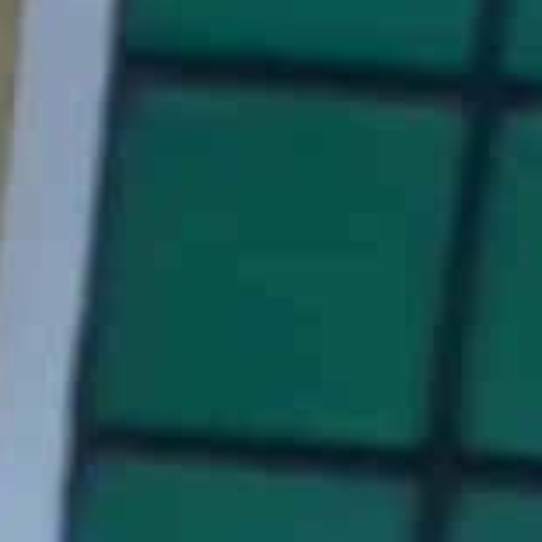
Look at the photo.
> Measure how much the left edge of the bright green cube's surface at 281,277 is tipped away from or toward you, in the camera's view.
11 degrees toward me
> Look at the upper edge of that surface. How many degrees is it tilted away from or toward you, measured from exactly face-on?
5 degrees away from me
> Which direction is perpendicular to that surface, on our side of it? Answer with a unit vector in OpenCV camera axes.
[0.19, -0.09, -0.98]
